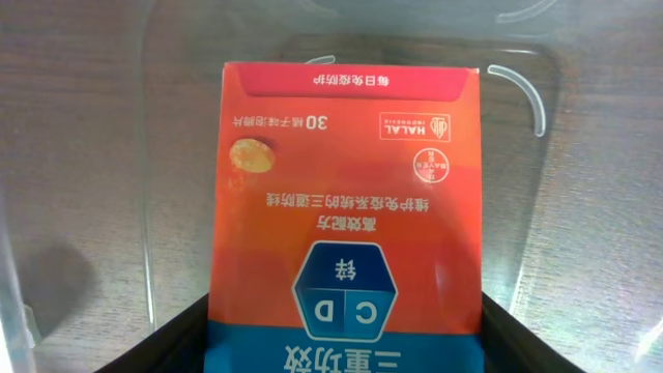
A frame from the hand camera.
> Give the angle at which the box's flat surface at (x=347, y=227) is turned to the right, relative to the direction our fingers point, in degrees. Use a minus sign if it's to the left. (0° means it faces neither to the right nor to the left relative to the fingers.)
-1
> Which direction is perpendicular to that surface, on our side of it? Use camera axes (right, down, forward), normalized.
[-0.01, -0.12, -0.99]
